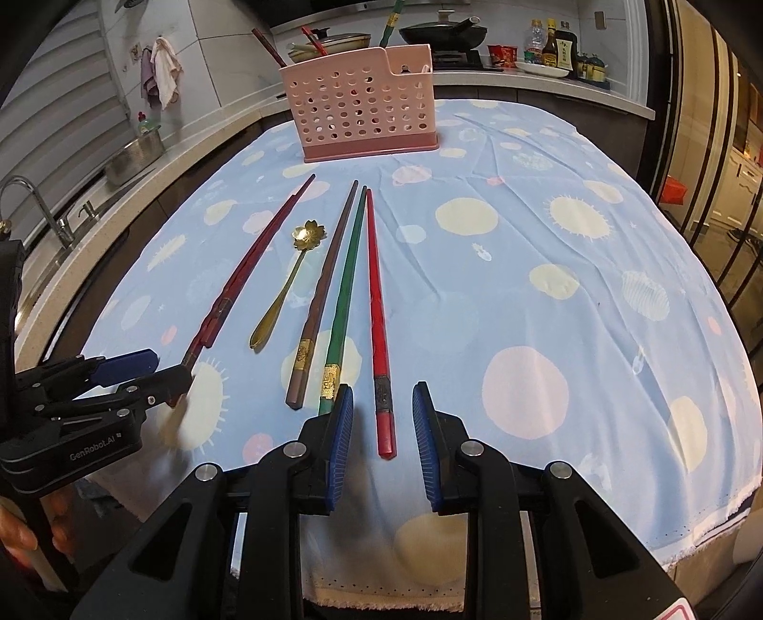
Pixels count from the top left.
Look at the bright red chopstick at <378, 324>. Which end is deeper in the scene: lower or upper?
the upper end

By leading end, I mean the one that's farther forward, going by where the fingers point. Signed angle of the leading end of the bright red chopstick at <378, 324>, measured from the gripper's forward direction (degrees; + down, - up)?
-36

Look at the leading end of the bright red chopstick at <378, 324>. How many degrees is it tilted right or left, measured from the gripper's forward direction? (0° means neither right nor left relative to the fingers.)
5 degrees left

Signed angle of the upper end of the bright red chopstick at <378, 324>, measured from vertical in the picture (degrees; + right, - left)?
-4

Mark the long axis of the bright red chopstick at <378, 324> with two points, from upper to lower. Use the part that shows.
<369, 189> and <388, 459>

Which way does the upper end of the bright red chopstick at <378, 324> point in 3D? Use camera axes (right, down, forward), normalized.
[-0.06, -0.75, 0.66]

